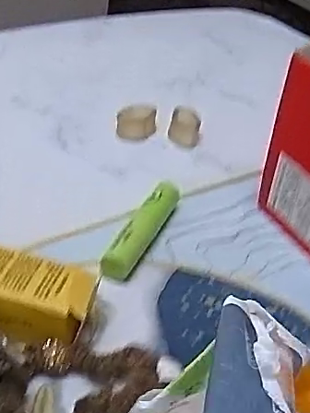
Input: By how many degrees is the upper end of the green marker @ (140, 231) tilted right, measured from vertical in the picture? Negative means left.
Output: 36
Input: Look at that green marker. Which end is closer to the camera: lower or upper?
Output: lower
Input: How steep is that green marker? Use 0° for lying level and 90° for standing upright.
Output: 1 degree
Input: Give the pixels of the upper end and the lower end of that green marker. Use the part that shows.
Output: (174, 185) and (106, 277)
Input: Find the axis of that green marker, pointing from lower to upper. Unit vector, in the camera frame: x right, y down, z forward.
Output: x=0.39, y=-0.53, z=0.76
